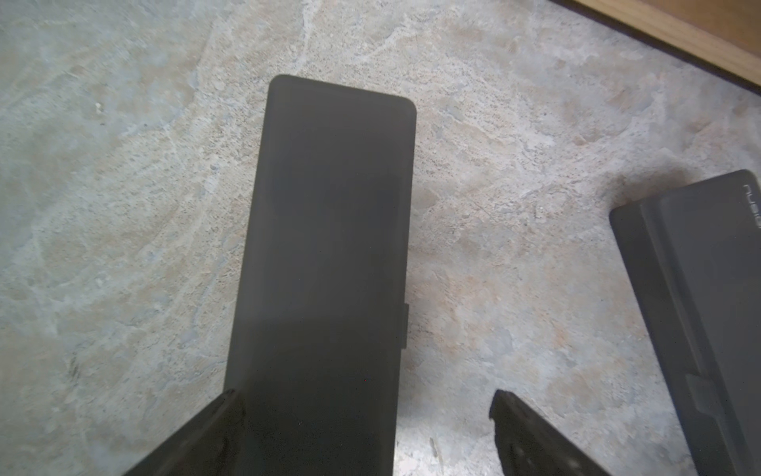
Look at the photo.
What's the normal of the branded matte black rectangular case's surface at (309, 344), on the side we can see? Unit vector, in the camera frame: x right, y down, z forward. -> (0.17, -0.24, -0.96)
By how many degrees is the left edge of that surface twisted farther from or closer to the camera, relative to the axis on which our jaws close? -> 8 deg closer
